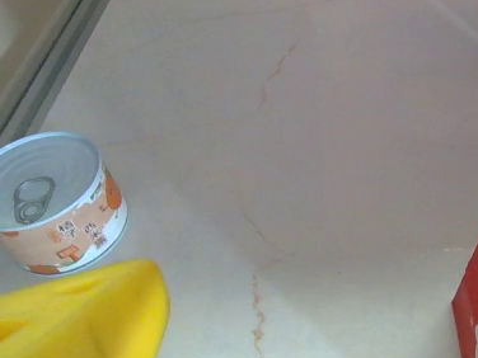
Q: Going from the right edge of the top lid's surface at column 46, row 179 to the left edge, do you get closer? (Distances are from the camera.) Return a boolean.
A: False
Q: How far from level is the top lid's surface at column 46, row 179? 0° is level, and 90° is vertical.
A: 1°.
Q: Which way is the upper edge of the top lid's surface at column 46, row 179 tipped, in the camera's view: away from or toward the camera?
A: Away from the camera.
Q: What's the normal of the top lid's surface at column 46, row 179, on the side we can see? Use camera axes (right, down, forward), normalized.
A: (-0.15, -0.56, -0.81)
